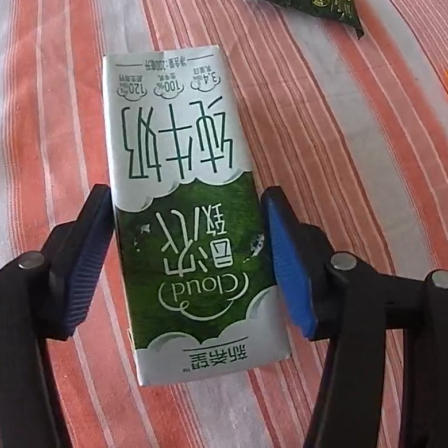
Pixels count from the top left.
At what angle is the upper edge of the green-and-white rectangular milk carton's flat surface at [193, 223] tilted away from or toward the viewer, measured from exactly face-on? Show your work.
Normal (right, down, forward): [0.16, -0.11, -0.98]
Result: 6° away
